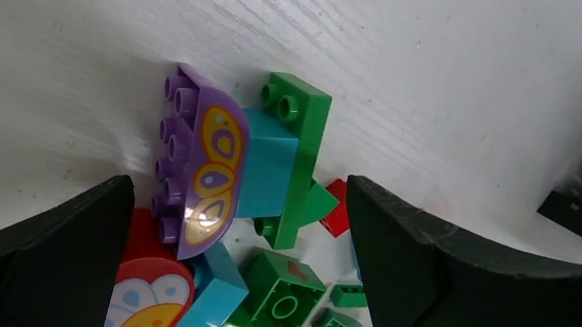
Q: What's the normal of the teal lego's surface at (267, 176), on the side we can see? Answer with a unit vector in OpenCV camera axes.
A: (0.45, 0.42, -0.79)
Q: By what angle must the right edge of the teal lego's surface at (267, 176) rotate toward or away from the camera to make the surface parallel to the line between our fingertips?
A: turn it 22 deg toward the camera
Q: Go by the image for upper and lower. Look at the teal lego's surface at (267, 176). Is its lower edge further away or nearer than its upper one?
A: further away
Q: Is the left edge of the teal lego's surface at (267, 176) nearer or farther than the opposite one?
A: nearer
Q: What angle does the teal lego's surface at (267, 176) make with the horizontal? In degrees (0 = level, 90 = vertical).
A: 1 deg
